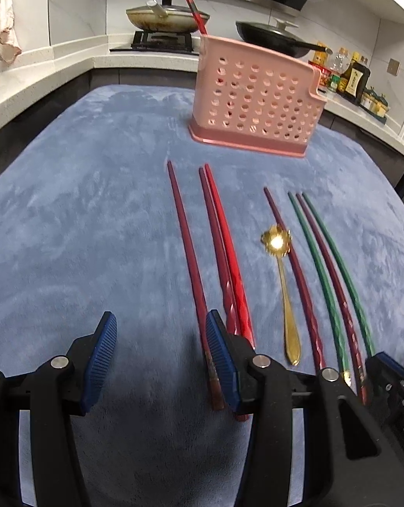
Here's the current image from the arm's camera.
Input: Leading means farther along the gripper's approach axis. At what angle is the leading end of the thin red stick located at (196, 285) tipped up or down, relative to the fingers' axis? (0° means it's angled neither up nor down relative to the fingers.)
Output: 41° up
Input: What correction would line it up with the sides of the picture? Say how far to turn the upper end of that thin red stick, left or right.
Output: turn it 11° right
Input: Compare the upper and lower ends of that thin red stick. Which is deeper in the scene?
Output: the upper end
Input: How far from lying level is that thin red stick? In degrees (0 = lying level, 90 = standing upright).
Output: 0°
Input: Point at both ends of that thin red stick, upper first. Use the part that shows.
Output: (169, 160) and (216, 410)
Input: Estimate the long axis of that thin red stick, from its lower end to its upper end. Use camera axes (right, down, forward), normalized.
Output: [-0.19, -0.83, 0.53]
